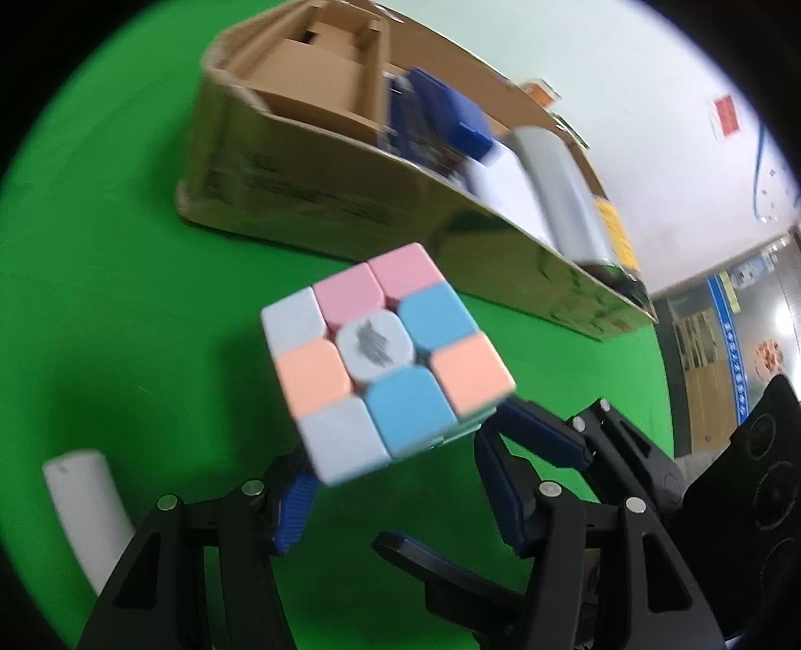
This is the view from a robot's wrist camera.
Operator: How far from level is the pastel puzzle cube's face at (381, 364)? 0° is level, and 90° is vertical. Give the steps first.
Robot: Normal (right, down, forward): x=-0.02, y=-0.42, z=-0.91
Up: x=0.53, y=-0.31, z=-0.79
Result: 33°
